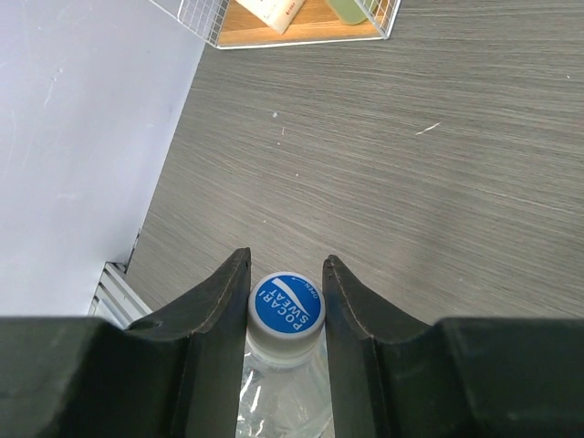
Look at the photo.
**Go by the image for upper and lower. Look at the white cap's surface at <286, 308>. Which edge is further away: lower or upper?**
the upper edge

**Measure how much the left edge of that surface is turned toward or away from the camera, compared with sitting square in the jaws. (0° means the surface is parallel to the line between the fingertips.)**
toward the camera by 5°

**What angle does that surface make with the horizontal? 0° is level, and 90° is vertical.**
51°

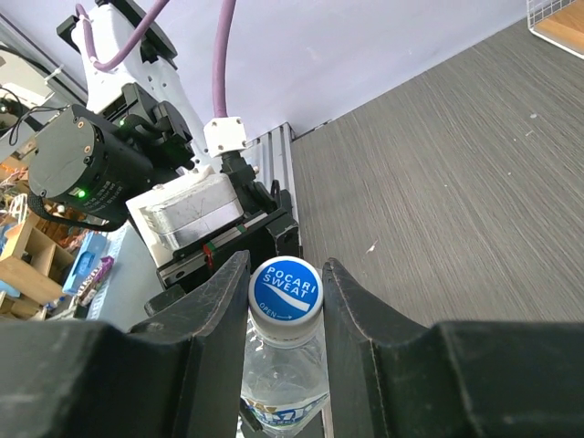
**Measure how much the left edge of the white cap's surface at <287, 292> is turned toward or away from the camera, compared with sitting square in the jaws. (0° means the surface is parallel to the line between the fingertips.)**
toward the camera by 3°

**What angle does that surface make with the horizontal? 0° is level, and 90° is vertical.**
36°

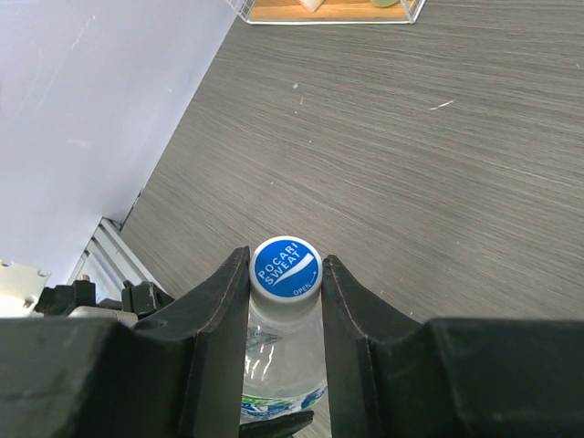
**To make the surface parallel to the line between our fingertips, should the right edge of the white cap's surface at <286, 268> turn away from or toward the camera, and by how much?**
turn it toward the camera by 5°

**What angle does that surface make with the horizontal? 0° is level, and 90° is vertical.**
41°

